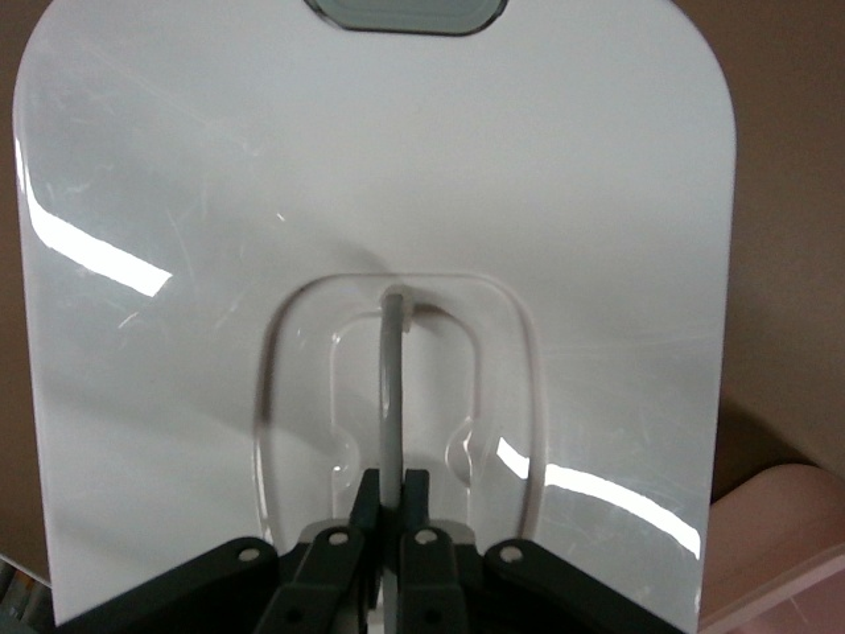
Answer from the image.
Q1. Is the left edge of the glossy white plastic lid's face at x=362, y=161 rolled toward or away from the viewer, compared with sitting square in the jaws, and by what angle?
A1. Toward by 4°

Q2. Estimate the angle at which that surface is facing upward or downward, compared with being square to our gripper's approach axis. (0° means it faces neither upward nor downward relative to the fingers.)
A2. Down by 3°

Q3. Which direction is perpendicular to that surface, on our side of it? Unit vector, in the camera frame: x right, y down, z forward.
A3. (0.06, 0.13, -0.99)

